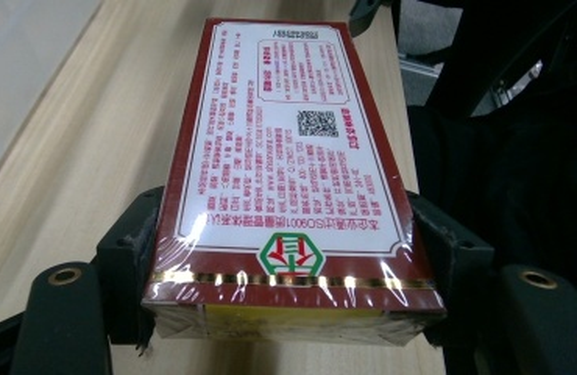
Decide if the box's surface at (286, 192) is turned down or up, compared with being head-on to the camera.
Up.
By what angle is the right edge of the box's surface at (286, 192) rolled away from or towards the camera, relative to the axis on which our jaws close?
Away from the camera by 1°.
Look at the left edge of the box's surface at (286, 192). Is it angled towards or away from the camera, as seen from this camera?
Towards the camera.
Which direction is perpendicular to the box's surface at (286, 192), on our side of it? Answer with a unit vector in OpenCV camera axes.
[0.12, -0.57, -0.81]
